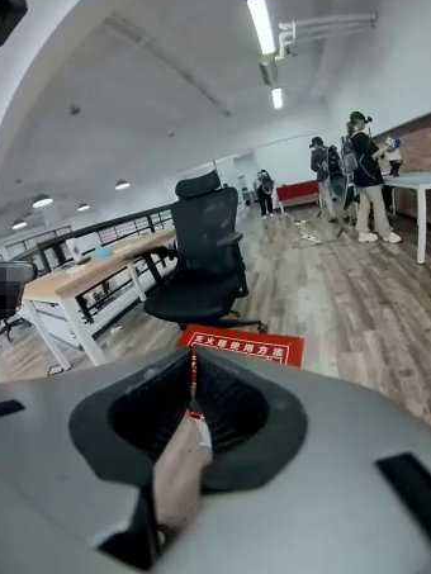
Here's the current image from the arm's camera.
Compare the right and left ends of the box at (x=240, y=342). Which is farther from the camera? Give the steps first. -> Ends: right (x=303, y=351); left (x=180, y=329)
Axis, left to right (right, down, forward): [0.88, 0.05, -0.48]
Result: Left.
